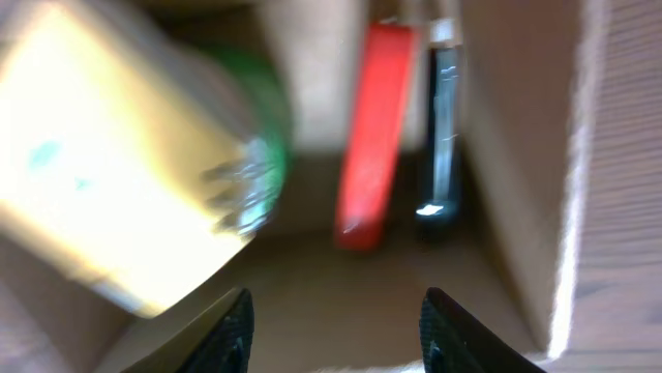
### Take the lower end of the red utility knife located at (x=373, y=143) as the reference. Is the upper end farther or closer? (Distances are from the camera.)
Closer.

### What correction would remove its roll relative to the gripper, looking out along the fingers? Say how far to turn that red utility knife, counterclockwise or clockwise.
Turn it 8 degrees counterclockwise.

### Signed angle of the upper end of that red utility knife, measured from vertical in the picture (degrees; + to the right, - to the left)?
11

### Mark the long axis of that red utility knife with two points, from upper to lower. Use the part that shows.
(x=396, y=26) and (x=352, y=249)

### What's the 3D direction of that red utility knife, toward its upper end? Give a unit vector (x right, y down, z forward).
[0.15, -0.92, -0.36]

